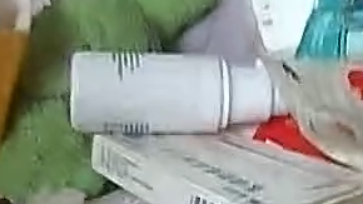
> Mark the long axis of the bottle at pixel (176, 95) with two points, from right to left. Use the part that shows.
(282, 95) and (70, 94)
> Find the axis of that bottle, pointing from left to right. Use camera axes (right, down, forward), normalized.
(0.99, 0.00, 0.16)
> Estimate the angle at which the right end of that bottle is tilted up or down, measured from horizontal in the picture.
0°
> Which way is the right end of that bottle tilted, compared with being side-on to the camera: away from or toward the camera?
away
